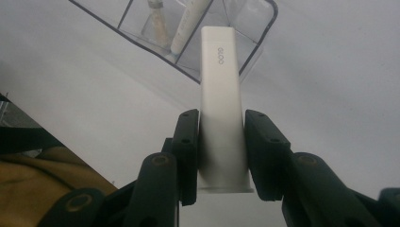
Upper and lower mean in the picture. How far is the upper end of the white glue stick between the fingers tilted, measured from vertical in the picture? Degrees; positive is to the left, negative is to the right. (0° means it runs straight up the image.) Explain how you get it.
Ends: upper (217, 25); lower (222, 192)
Result: 2
